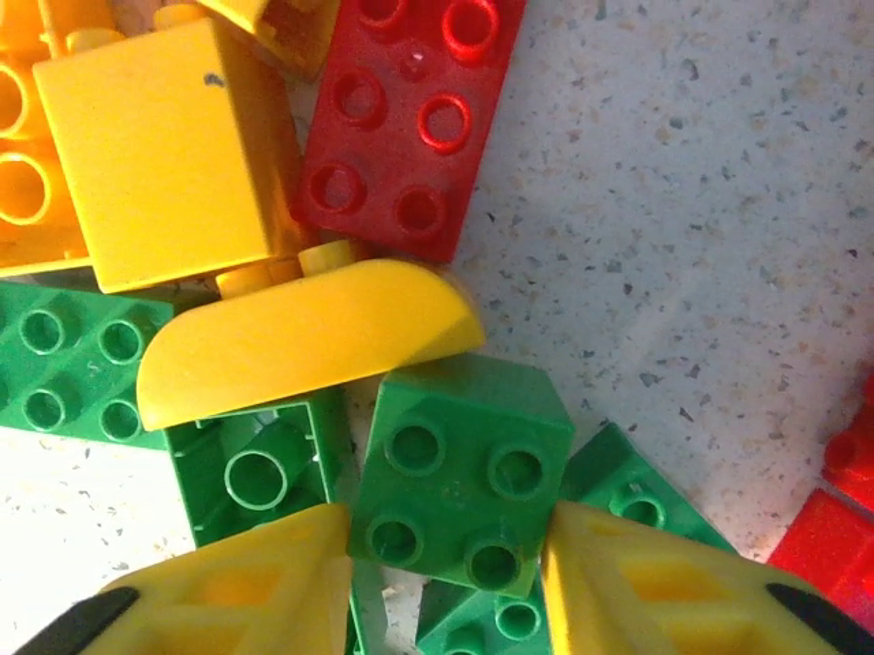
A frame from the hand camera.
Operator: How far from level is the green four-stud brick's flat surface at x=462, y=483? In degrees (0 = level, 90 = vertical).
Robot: 3 degrees
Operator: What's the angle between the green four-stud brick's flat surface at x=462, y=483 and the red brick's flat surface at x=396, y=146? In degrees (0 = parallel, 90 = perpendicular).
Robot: 5 degrees
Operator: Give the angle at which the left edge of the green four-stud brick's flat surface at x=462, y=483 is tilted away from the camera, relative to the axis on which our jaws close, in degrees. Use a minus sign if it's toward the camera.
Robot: 3
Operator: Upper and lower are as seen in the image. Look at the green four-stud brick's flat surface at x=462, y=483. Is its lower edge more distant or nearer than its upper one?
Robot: more distant
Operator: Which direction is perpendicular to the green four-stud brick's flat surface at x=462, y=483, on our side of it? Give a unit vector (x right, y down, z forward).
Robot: [-0.07, 0.12, -0.99]
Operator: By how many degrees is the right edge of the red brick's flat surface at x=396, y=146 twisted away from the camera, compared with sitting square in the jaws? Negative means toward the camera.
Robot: -1
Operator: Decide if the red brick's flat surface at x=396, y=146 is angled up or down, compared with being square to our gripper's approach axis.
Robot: up
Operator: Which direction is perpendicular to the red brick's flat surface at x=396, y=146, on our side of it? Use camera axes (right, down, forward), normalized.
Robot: [-0.03, 0.20, -0.98]
